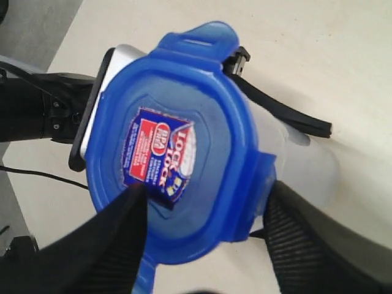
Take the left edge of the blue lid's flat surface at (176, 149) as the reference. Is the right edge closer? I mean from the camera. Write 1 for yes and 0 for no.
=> 1
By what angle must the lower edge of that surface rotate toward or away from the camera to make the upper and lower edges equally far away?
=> Turn it away from the camera by 5°
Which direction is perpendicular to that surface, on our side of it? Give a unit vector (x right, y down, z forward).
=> (-0.63, -0.07, -0.78)
